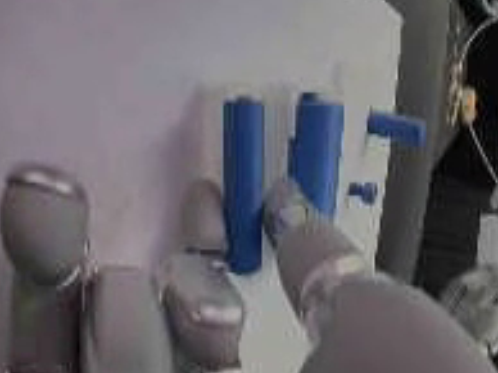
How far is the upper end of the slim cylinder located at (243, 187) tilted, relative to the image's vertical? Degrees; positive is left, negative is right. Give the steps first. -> Ends: upper (244, 98); lower (243, 273)
Result: 0
